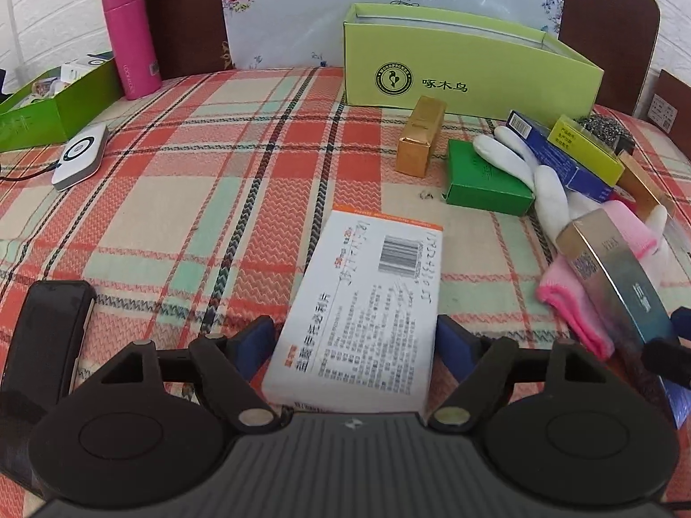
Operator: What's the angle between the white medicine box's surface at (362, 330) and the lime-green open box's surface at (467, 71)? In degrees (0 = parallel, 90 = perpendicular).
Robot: 89 degrees
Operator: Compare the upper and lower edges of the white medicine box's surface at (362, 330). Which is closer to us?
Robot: the lower edge
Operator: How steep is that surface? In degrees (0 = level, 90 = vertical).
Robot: 1 degree
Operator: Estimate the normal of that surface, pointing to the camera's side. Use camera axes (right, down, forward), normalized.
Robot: x=0.02, y=-0.60, z=-0.80
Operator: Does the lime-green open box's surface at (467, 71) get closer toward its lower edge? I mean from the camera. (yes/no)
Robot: no
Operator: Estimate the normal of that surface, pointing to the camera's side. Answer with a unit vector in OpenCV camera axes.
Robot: x=-0.07, y=0.81, z=-0.59
